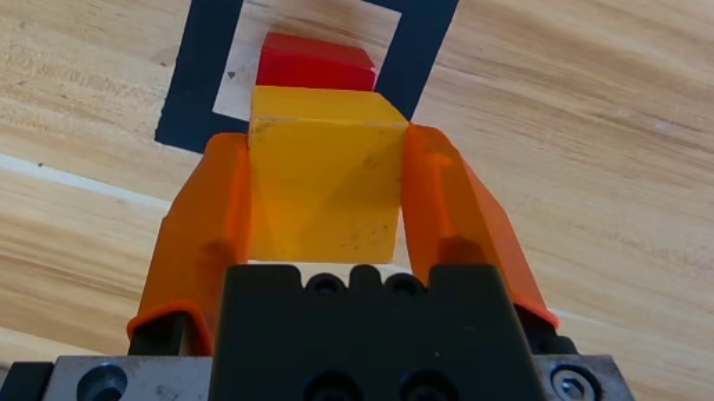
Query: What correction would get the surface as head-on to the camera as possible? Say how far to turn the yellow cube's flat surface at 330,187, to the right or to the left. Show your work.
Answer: Normal (right, down, forward): (0.15, 0.46, -0.87)
Result: turn it 7 degrees to the left
